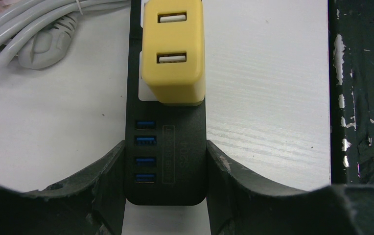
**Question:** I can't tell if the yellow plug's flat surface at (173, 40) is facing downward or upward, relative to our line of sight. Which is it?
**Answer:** up

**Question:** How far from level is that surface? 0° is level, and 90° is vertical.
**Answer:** 8 degrees

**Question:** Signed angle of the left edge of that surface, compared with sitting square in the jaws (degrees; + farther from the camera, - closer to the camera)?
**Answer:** 6

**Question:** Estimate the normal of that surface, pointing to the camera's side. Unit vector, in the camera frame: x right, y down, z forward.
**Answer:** [-0.02, -0.16, -0.99]

